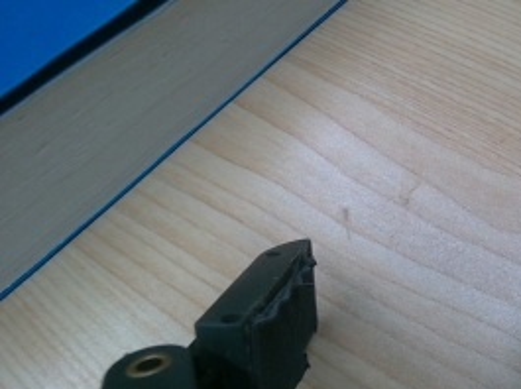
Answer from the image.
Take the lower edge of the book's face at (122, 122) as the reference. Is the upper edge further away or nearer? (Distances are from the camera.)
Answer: Nearer.
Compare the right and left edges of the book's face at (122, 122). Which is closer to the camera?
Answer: Left.
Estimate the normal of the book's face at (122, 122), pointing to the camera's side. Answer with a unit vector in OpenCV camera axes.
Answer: x=0.70, y=0.44, z=-0.57
